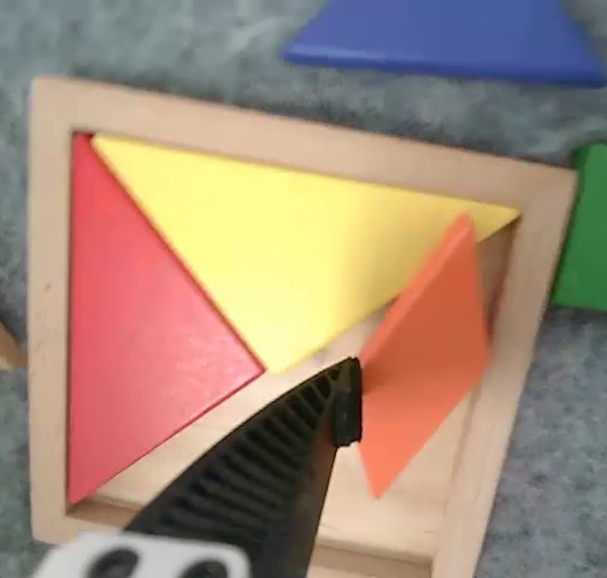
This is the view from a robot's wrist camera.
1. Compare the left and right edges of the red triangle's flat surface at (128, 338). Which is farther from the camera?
Left
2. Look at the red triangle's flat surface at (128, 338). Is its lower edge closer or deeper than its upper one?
Deeper
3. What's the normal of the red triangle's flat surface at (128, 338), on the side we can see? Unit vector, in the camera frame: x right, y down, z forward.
[-0.21, 0.25, -0.94]
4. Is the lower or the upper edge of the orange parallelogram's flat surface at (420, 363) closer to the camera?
Upper
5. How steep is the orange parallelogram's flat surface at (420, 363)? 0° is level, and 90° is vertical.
13°
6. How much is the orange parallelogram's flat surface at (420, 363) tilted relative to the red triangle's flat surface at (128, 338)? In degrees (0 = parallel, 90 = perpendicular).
14°
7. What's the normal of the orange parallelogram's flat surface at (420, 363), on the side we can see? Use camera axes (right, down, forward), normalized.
[-0.03, 0.40, -0.91]
